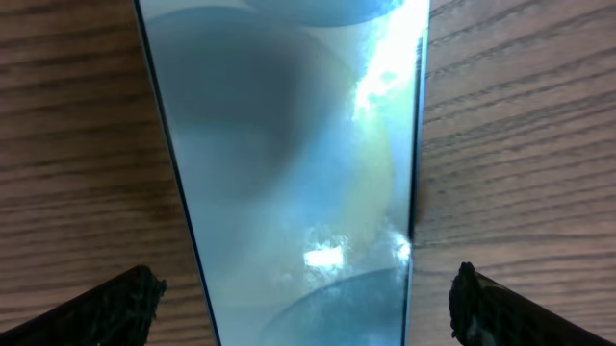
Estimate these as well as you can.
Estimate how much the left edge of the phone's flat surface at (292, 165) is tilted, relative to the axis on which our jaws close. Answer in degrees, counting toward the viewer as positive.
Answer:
-1
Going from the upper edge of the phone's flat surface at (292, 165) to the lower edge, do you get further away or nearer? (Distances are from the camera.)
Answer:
further away
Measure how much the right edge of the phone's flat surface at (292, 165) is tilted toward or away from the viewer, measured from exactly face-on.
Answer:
toward the viewer by 4 deg
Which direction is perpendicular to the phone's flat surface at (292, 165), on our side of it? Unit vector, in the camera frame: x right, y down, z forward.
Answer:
(-0.02, 0.37, -0.93)
